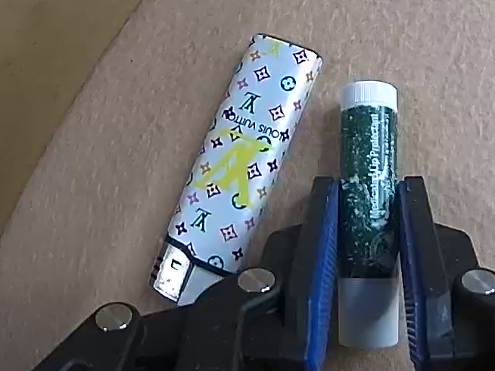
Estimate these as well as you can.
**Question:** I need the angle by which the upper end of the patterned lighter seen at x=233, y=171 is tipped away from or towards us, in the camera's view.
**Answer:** 3° away from us

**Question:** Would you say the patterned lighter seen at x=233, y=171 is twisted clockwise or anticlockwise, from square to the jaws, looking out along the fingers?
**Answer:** Clockwise

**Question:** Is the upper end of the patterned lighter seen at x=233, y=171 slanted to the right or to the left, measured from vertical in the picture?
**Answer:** To the right

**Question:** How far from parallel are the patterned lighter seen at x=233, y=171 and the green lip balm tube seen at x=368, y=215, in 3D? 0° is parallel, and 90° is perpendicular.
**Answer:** 21°

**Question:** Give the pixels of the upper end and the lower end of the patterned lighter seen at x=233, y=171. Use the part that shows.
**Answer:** x=294, y=41 and x=177, y=303

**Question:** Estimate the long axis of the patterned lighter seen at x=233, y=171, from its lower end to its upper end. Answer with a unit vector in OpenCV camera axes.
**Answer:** (0.41, -0.91, 0.03)

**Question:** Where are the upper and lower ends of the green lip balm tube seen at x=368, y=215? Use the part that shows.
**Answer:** x=369, y=81 and x=367, y=348

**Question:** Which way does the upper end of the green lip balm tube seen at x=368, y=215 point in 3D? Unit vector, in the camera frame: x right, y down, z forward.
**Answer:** (0.06, -0.99, 0.08)

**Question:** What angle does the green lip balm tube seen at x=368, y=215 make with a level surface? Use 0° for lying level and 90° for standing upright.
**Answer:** 3°

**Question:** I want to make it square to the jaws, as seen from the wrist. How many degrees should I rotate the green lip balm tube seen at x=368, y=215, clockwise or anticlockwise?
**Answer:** 0°

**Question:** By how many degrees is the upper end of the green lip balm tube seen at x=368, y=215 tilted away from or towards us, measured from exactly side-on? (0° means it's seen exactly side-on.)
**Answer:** 2° away from us

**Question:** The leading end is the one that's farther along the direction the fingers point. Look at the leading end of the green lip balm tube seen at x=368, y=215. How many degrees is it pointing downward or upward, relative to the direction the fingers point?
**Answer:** 56° upward

